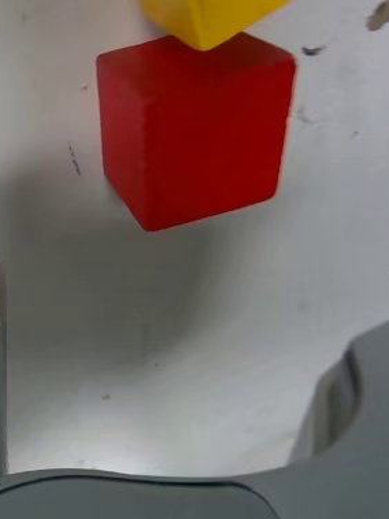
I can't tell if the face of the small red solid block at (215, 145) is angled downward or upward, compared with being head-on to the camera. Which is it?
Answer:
down
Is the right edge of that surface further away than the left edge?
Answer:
yes
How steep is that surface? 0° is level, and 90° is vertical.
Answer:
1°
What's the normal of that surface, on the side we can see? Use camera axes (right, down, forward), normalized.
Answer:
(0.44, 0.53, -0.73)
